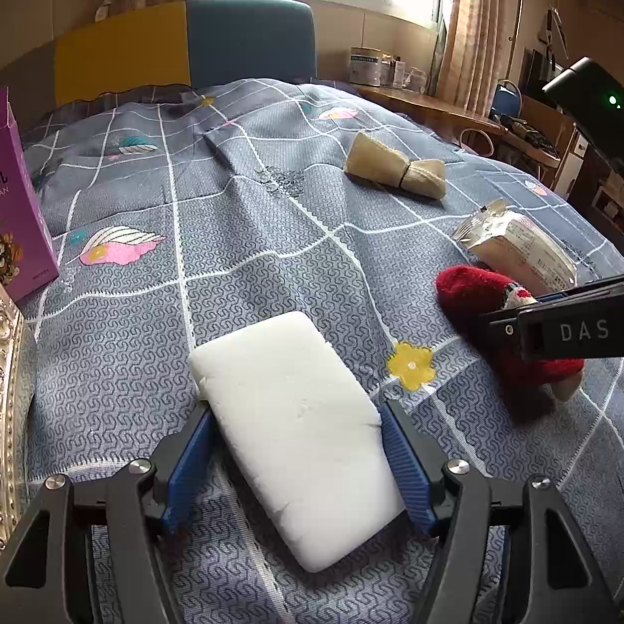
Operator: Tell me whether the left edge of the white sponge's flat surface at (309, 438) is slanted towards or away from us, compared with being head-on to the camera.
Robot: towards
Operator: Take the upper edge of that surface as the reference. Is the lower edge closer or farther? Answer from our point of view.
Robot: closer
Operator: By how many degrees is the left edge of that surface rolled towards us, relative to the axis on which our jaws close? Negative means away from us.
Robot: 6
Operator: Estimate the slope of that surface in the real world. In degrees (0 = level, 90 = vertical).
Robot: 6 degrees
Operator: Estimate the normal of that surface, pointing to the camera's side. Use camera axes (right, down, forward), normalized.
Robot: x=0.15, y=-0.60, z=-0.78
